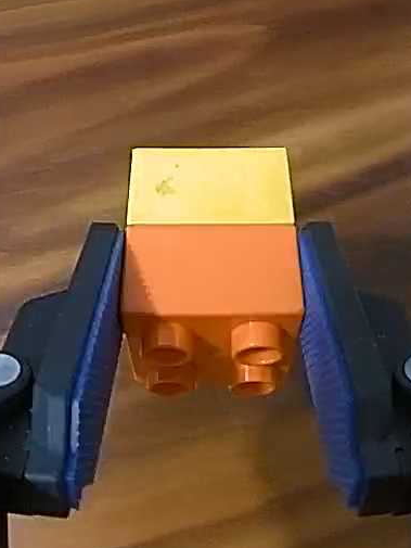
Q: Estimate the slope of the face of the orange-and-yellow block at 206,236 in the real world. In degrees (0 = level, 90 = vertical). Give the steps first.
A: Normal (right, down, forward): x=-0.04, y=-0.40, z=-0.92
Up: x=0.09, y=-0.27, z=-0.96
Result: 10°
